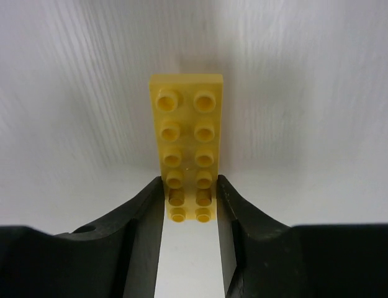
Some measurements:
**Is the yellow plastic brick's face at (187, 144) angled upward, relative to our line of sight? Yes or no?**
no

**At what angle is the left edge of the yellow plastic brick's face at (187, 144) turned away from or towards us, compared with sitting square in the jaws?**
0 deg

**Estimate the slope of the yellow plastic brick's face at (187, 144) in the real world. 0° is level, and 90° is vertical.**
5 deg

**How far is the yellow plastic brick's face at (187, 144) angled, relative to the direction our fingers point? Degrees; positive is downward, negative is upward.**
-13

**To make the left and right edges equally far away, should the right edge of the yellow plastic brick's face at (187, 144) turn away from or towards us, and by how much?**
turn it 3 deg away from us

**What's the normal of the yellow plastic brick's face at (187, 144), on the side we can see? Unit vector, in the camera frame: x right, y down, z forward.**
x=-0.02, y=0.59, z=-0.81

